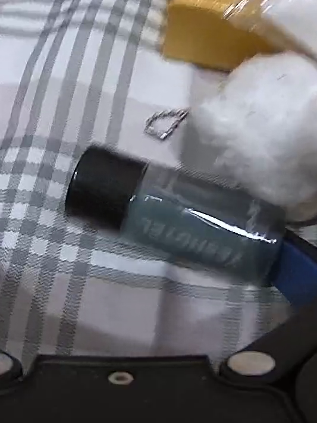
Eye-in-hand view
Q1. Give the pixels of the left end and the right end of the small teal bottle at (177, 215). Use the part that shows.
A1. (72, 171) and (282, 255)

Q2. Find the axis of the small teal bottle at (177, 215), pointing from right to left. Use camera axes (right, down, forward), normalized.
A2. x=-0.92, y=-0.38, z=0.05

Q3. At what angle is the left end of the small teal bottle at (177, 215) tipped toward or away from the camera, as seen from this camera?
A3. 1 degree away from the camera

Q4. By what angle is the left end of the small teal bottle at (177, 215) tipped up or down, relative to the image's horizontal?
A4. 22 degrees up

